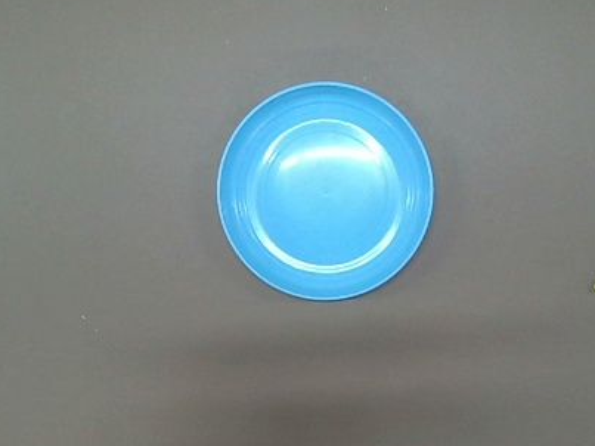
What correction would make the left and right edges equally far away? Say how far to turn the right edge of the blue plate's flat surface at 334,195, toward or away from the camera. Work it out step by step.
Normal (right, down, forward): [-0.08, 0.03, -1.00]
Result: turn it away from the camera by 1°
